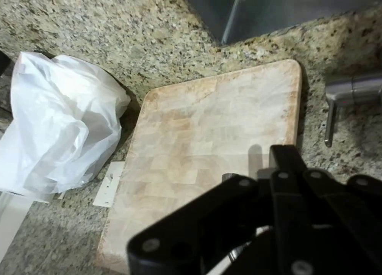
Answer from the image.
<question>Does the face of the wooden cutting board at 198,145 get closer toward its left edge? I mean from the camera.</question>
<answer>nope</answer>
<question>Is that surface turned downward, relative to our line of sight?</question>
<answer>nope</answer>
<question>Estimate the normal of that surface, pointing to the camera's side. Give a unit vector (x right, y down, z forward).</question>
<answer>x=-0.63, y=-0.38, z=-0.67</answer>
